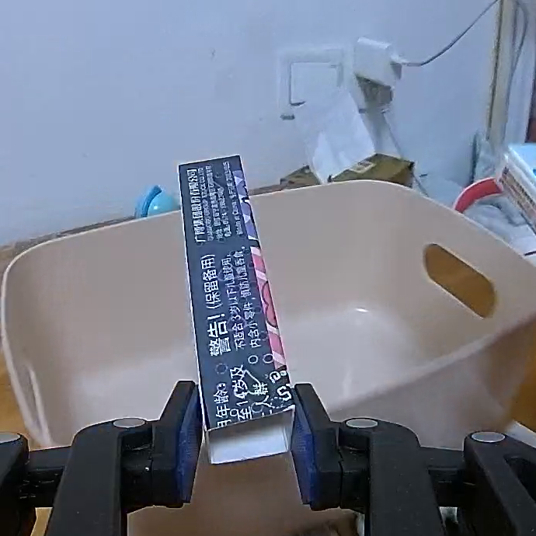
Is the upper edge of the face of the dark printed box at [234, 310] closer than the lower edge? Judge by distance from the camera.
no
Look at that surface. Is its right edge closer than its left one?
yes
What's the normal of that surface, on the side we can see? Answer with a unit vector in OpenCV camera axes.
x=-0.18, y=-0.66, z=-0.73
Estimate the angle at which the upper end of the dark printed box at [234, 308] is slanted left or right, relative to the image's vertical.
9° left
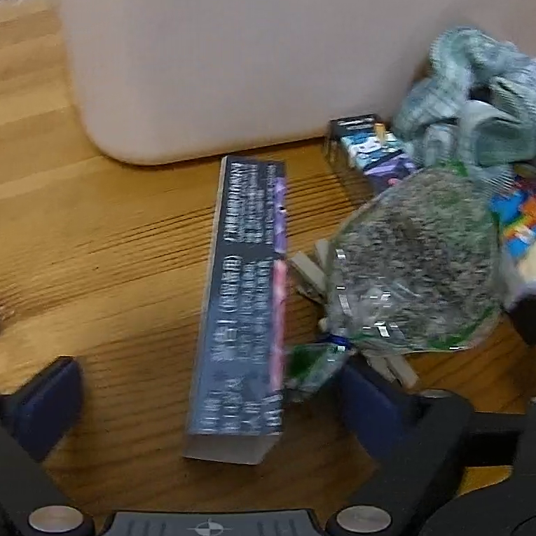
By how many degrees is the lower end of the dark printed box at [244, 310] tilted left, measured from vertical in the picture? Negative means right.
4
